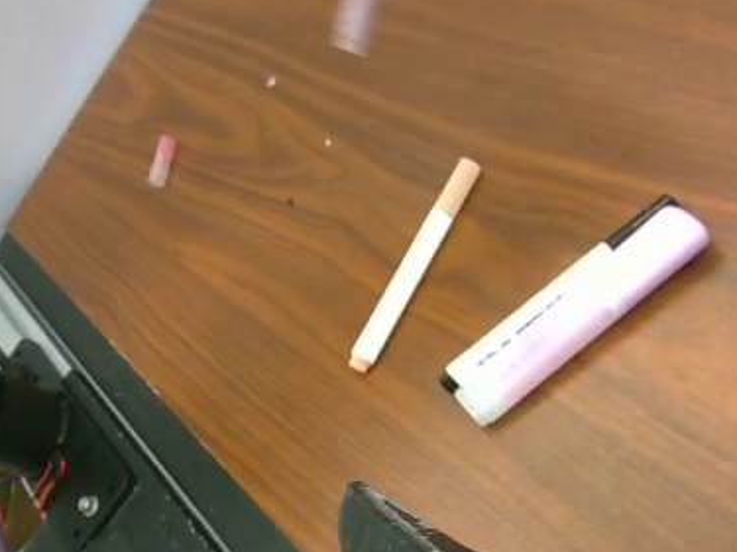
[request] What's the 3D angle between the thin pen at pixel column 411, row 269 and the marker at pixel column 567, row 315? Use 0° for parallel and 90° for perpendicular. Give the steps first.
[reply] Ends: lower column 355, row 370; upper column 473, row 161
Axis, upper to lower (right, down, forward): (-0.47, 0.86, -0.19)
Other ends: right column 692, row 213; left column 458, row 405
Other axis, left to right: (0.71, -0.69, -0.13)
Result: 25°
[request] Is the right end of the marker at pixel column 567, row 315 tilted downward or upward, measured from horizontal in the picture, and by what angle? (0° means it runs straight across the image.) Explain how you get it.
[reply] Ends: right column 692, row 213; left column 458, row 405
Result: 39° upward
